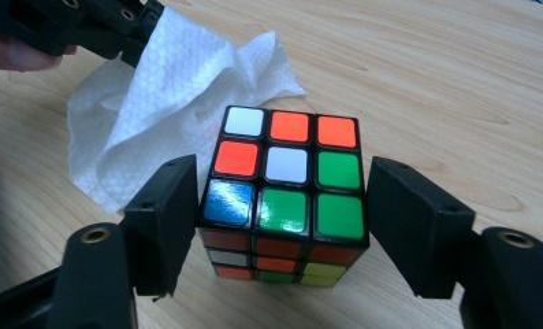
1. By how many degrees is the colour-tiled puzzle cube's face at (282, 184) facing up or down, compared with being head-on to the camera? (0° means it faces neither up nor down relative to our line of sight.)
Up by 29°.
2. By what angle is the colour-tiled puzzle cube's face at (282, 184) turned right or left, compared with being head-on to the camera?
Right by 6°.
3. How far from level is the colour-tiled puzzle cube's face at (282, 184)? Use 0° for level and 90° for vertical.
2°.
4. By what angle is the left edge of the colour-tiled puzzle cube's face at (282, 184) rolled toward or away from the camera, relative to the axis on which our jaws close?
0°.
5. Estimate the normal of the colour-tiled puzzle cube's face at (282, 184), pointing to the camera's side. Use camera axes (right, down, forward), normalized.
[0.05, -0.54, -0.84]
